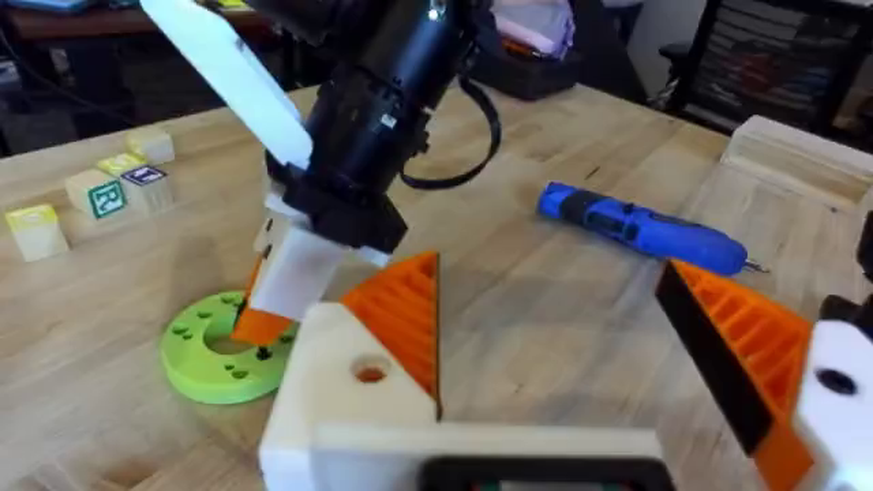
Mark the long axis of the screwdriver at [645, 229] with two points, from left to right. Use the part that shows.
[540, 195] and [768, 270]
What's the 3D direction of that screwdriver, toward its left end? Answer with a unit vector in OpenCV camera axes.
x=-0.88, y=-0.35, z=0.34
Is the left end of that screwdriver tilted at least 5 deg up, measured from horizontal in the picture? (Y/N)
Y
